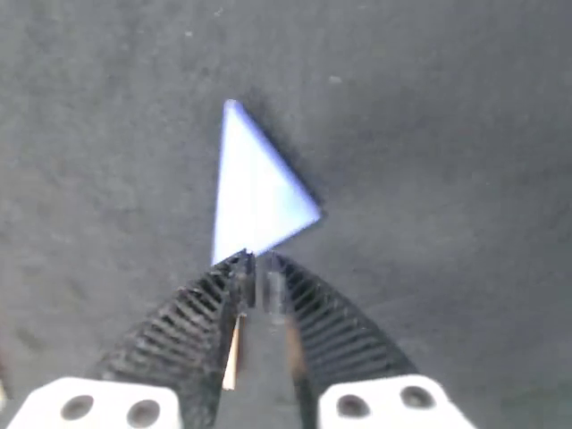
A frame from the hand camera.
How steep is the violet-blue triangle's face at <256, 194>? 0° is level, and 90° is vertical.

2°

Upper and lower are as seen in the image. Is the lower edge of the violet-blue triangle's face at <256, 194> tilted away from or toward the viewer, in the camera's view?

away from the viewer

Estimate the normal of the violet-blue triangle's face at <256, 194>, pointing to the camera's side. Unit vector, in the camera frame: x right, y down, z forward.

x=-0.05, y=0.41, z=-0.91

